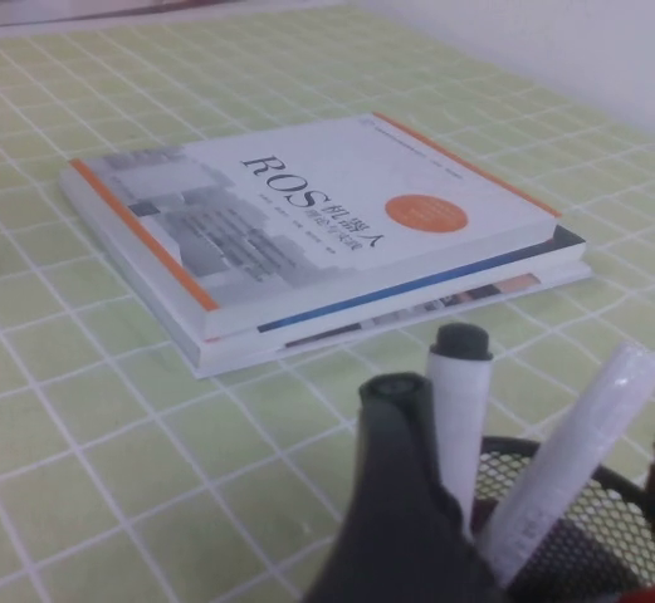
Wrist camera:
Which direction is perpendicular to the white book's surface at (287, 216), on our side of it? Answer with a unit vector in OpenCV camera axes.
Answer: x=0.15, y=-0.81, z=-0.56
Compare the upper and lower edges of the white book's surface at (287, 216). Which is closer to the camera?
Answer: Lower.
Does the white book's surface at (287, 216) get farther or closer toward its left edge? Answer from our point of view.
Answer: Closer.
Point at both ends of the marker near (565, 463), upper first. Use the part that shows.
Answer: (648, 351) and (484, 572)
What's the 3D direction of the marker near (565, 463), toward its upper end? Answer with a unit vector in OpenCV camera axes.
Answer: x=0.52, y=-0.84, z=-0.15
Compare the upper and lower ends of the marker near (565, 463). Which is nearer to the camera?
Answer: Upper.
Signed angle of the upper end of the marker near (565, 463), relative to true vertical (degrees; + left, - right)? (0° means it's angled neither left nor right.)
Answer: -11
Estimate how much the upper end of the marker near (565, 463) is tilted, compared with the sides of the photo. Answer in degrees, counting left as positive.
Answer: -37
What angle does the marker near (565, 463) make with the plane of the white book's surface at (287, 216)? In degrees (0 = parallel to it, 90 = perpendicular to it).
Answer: 58°.
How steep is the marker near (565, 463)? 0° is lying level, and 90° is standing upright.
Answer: 58°.
